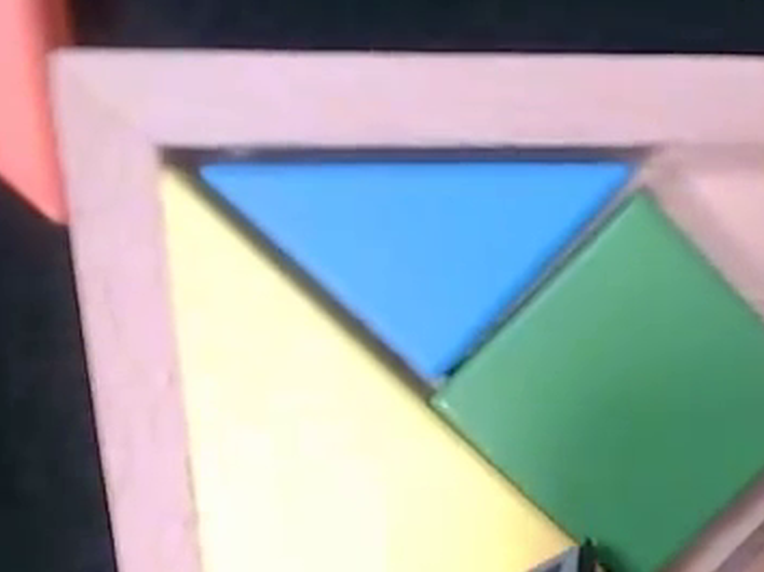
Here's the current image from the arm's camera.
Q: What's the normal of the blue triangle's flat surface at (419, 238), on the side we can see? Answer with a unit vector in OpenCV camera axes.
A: [-0.18, 0.09, -0.98]
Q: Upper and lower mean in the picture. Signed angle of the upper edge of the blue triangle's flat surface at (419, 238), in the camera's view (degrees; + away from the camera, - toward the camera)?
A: -3
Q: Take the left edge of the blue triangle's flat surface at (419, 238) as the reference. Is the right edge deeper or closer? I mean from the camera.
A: closer
